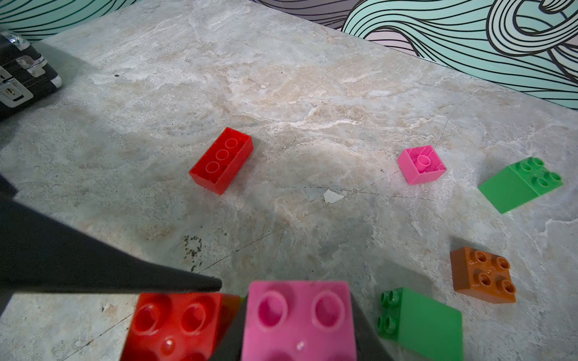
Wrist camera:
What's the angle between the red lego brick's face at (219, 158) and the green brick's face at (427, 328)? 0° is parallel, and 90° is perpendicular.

6°

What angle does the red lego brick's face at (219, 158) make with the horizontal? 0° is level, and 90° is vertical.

5°

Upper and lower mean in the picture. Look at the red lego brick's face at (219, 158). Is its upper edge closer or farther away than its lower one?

farther away

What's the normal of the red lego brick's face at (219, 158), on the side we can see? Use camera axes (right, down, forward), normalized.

(0.10, -0.48, -0.87)

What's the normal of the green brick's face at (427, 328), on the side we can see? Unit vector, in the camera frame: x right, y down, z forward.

(0.01, -0.50, -0.86)

